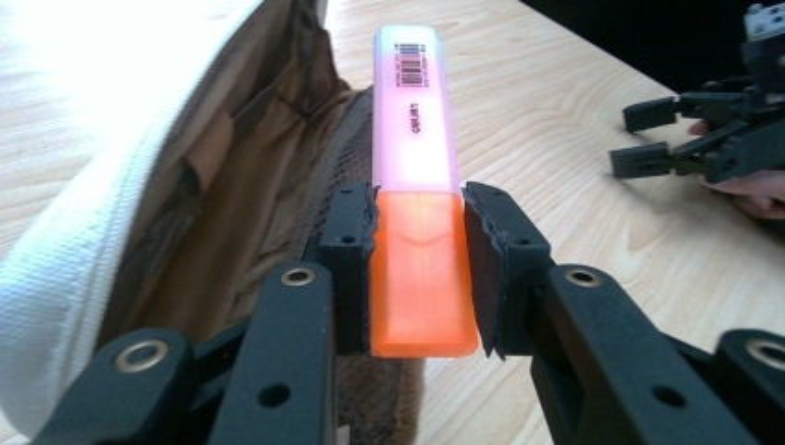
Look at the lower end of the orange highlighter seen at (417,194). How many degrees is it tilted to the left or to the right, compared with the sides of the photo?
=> right by 5 degrees
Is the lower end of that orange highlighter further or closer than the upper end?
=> closer
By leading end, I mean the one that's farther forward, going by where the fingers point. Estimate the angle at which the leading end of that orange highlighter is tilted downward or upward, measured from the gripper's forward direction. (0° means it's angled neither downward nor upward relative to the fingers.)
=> up by 42 degrees
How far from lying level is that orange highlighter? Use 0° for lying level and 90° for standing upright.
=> 9 degrees
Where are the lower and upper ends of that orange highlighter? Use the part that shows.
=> (429,356) and (403,25)
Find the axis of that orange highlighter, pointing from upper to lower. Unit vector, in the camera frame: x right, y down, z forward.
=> [0.04, 0.86, -0.50]
